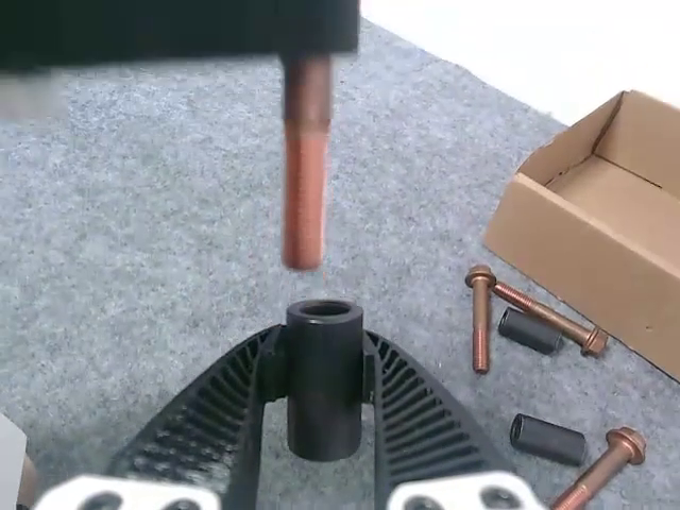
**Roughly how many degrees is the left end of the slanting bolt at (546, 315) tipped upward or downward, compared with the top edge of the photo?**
upward by 30 degrees

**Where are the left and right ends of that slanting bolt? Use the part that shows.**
(494, 285) and (604, 348)

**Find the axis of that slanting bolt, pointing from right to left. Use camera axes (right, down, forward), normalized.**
x=-0.75, y=-0.48, z=0.45

